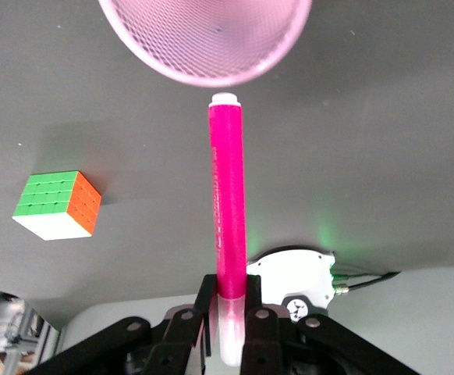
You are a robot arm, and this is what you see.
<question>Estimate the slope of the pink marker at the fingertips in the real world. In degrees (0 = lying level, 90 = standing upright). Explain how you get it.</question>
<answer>Ends: upper (226, 93); lower (233, 365)
Axis, lower to upper (right, down, forward): (-0.03, -0.97, -0.24)
Up: (0.02, 0.82, -0.57)
Result: 41°</answer>
